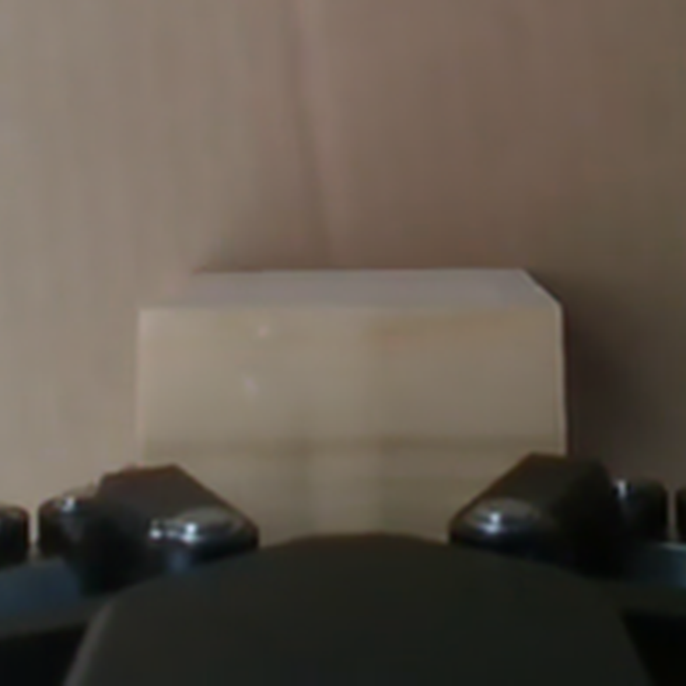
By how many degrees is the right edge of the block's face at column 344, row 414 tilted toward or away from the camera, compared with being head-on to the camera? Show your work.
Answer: Normal (right, down, forward): x=-0.08, y=-0.05, z=-1.00
Result: 4° toward
